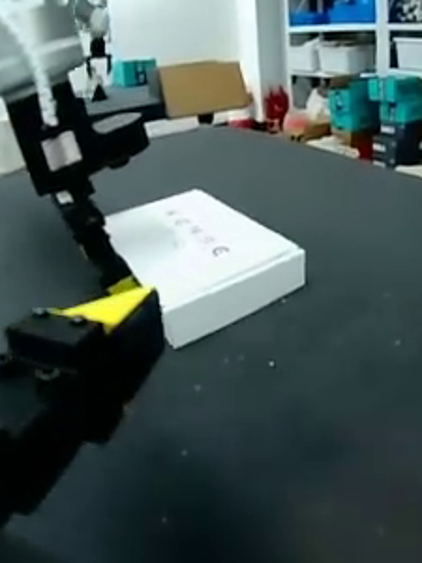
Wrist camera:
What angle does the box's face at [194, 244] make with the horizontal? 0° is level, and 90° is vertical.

1 degree.

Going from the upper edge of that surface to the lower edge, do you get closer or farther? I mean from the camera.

Closer.

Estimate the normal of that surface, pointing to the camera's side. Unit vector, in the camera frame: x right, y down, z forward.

[-0.14, -0.81, -0.57]

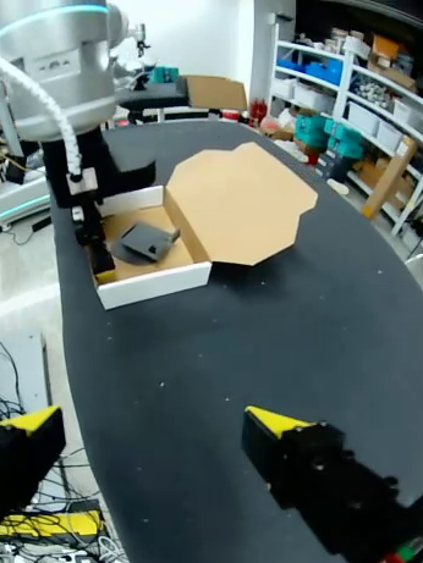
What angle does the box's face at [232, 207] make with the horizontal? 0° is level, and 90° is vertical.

24 degrees.

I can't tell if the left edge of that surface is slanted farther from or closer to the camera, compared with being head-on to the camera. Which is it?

Farther.

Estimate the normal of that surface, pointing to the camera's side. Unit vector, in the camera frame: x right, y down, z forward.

[-0.22, -0.45, -0.87]

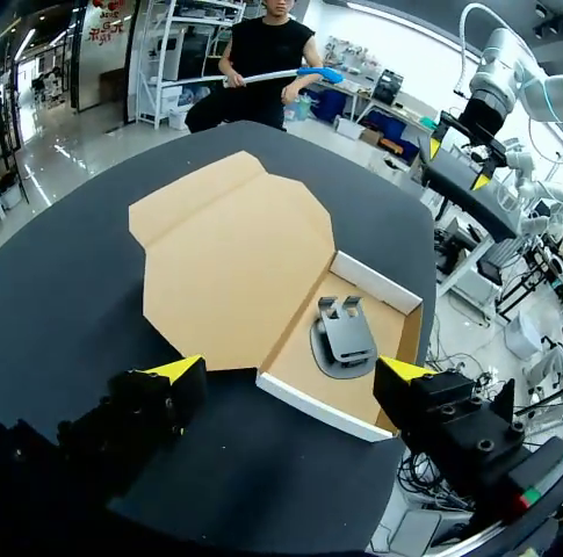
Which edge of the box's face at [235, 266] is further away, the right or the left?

Right.

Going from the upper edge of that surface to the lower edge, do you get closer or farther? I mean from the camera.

Closer.

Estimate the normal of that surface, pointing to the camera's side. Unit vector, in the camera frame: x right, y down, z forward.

[0.56, -0.33, -0.76]

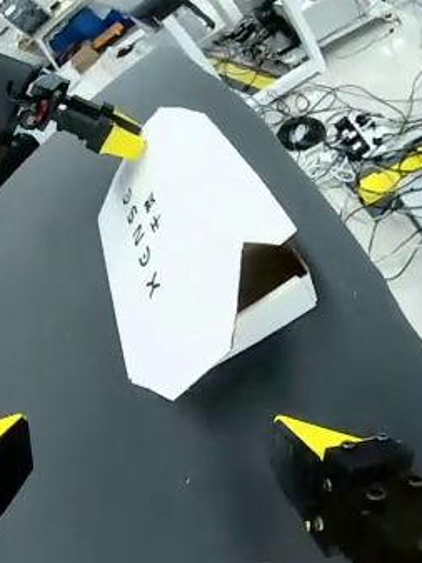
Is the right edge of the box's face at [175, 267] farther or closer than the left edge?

Closer.

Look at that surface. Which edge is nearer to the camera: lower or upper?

Lower.

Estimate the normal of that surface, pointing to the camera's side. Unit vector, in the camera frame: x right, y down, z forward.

[-0.76, -0.17, -0.63]

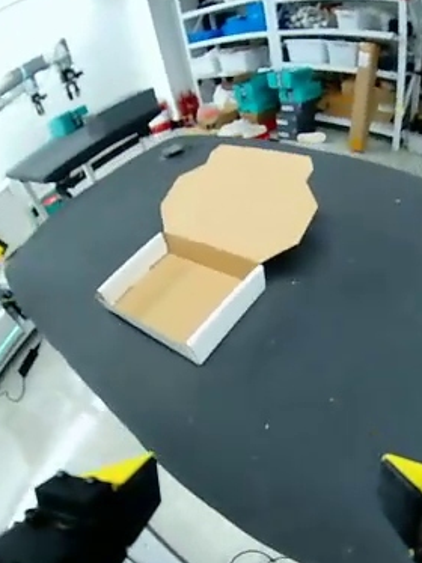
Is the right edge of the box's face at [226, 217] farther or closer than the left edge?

Closer.

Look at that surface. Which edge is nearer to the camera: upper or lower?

Lower.

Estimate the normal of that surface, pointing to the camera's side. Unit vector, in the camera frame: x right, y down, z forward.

[-0.48, -0.34, -0.81]

